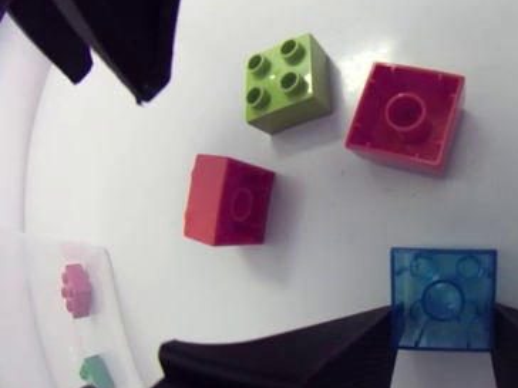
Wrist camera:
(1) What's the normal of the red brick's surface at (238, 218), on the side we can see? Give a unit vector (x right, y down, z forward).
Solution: (0.77, 0.14, -0.62)
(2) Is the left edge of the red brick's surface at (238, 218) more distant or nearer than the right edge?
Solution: nearer
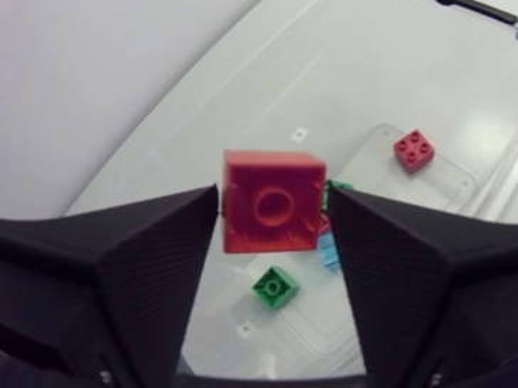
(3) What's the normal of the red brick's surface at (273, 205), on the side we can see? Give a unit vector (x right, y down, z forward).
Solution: (0.06, 0.31, -0.95)
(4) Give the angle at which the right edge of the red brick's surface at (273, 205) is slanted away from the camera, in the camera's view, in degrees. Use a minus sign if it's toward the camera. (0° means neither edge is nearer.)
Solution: 6
